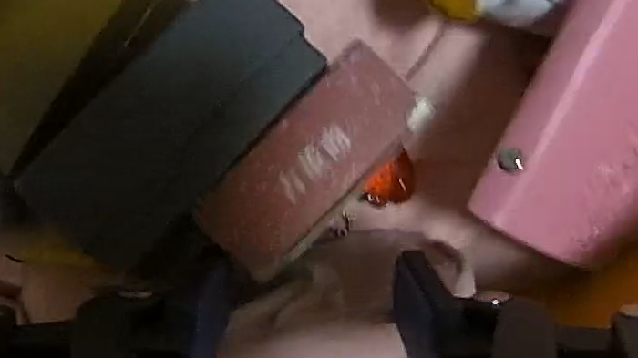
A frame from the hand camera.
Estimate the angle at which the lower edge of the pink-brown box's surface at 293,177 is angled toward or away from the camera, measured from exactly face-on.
3° away
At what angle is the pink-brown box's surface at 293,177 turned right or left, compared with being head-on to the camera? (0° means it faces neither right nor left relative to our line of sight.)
3° left
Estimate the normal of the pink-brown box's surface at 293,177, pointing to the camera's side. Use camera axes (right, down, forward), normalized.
[-0.02, 0.06, -1.00]
